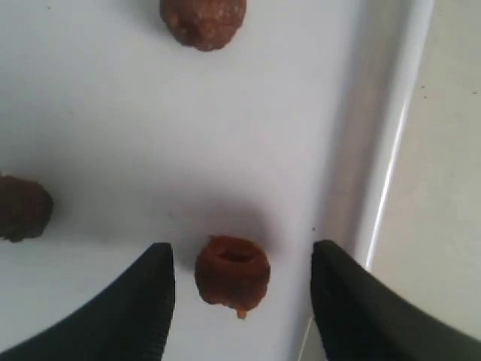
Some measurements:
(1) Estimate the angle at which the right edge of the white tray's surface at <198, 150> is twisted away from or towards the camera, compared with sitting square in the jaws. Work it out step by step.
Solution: Normal (right, down, forward): x=-0.07, y=0.22, z=-0.97
Line between the fingertips: x=1.00, y=0.02, z=0.02
Result: 5° towards the camera
